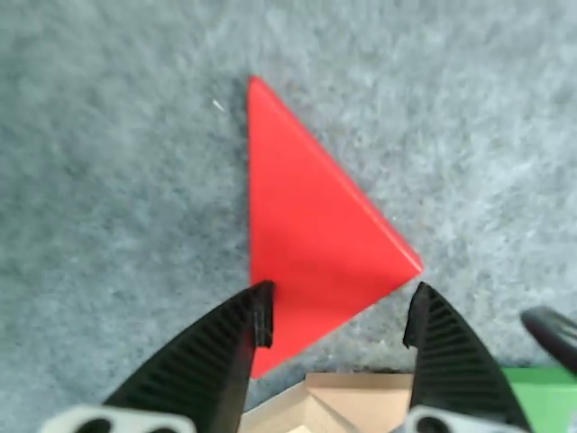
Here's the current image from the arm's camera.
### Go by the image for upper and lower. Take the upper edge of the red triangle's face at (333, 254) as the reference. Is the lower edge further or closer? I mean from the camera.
Further

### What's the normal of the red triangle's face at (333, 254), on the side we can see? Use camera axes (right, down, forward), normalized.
x=-0.13, y=0.36, z=-0.92

